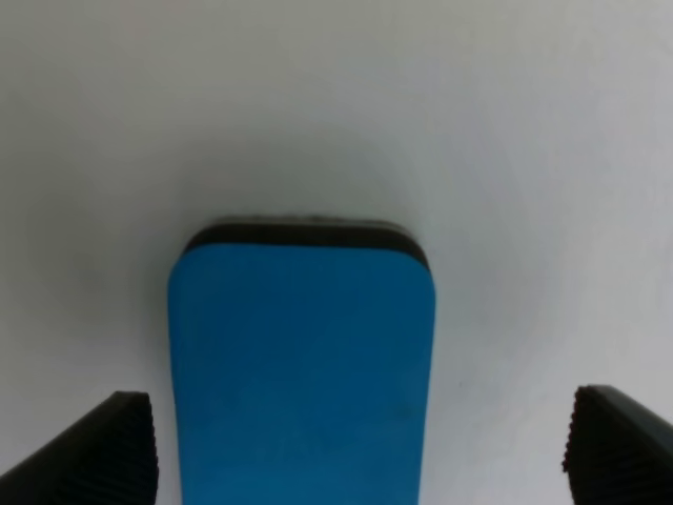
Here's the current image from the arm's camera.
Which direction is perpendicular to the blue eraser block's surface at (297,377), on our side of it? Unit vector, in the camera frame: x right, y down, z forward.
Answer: [0.00, 0.37, -0.93]
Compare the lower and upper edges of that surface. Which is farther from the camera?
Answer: the lower edge
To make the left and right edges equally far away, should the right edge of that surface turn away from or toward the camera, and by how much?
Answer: turn it away from the camera by 4 degrees
